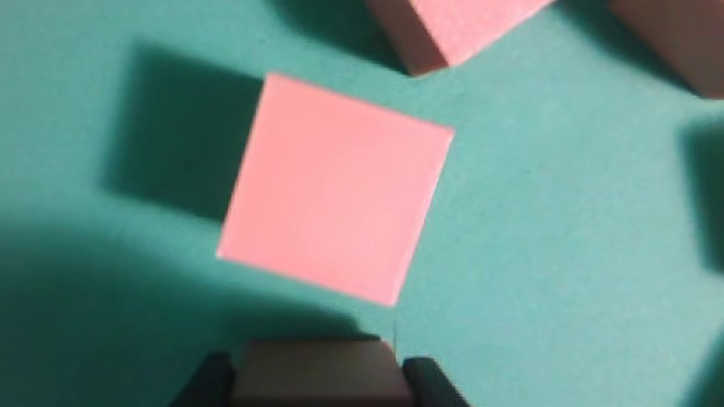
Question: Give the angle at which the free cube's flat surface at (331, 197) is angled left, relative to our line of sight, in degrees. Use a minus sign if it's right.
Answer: -5

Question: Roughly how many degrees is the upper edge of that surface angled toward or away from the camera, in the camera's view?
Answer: toward the camera by 7°

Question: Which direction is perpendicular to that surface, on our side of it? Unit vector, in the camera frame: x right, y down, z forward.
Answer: (0.13, 0.13, -0.98)

